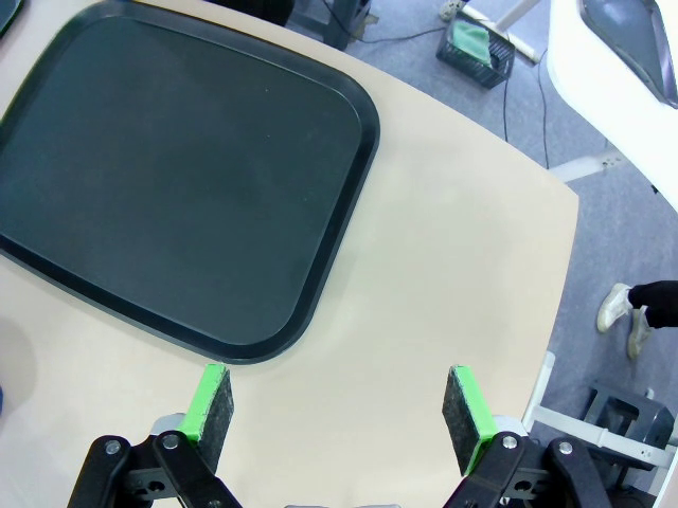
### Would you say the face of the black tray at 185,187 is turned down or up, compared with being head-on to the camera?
Up

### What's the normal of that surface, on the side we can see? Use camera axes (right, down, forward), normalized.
x=0.24, y=-0.08, z=-0.97

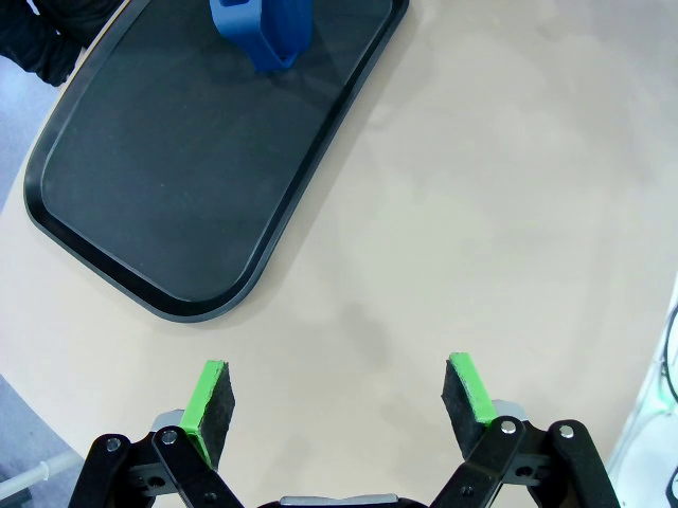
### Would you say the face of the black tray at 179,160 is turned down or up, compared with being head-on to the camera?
Up

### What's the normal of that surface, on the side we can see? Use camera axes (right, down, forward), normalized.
x=-0.06, y=-0.13, z=-0.99

